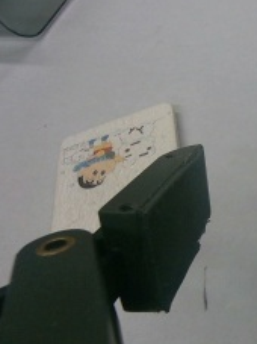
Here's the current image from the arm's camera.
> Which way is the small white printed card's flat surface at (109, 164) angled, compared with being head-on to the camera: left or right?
Left
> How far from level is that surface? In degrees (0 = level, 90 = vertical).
1 degree
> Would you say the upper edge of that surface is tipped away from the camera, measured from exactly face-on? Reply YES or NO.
YES
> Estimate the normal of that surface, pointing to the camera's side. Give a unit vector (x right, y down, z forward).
(-0.56, -0.46, -0.69)
